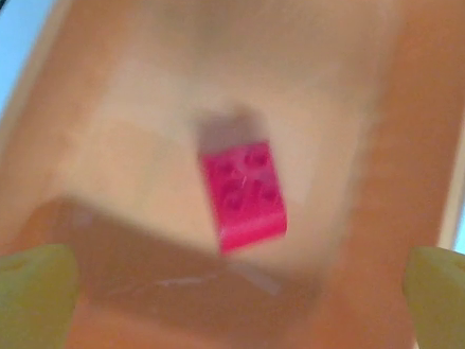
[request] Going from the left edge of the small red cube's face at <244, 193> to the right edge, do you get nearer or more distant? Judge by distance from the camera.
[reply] more distant
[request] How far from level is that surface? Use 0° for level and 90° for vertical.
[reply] 3 deg
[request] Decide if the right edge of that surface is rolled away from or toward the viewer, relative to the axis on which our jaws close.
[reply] away
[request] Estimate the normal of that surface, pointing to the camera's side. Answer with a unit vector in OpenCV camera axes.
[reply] [0.17, 0.02, -0.99]
